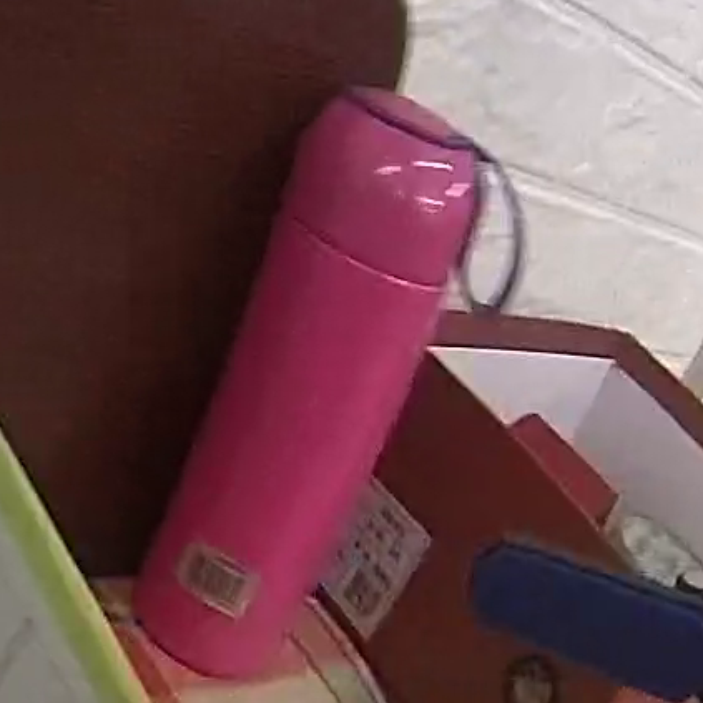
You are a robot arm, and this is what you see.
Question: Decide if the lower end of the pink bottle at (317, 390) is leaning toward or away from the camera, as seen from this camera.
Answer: Away.

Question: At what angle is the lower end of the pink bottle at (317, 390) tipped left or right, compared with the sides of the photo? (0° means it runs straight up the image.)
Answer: 21 degrees left.

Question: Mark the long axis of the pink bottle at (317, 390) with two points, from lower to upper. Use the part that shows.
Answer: (191, 667) and (411, 101)

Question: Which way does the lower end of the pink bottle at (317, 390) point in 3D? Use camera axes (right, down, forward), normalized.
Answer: (-0.38, 0.87, 0.31)

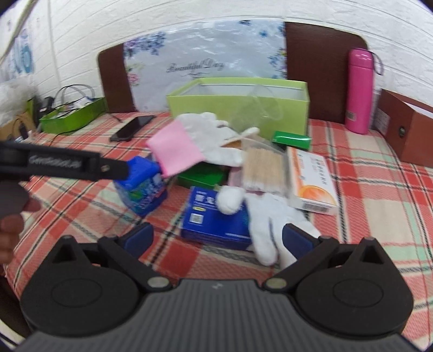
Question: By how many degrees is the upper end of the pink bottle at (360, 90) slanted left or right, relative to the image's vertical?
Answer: 4 degrees right.

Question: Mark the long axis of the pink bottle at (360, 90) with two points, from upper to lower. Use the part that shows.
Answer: (361, 48) and (356, 132)

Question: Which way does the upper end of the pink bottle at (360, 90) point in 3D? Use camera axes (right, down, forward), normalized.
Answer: (-0.11, -0.84, -0.53)

